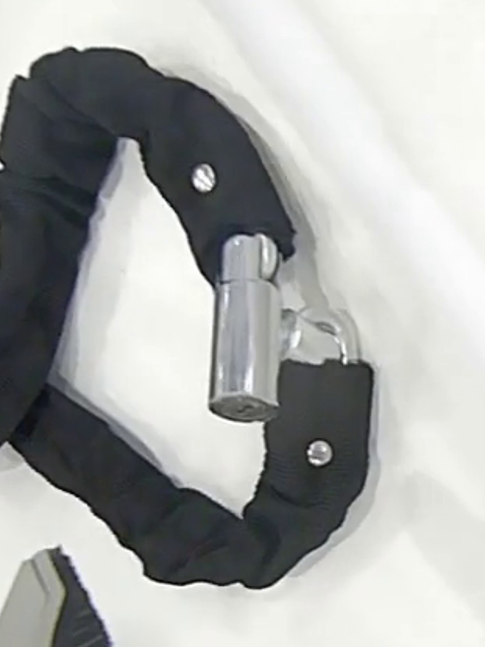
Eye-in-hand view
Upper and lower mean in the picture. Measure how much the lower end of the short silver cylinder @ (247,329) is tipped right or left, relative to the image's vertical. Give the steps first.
Ends: lower (241,421); upper (253,234)
Result: 4° left.
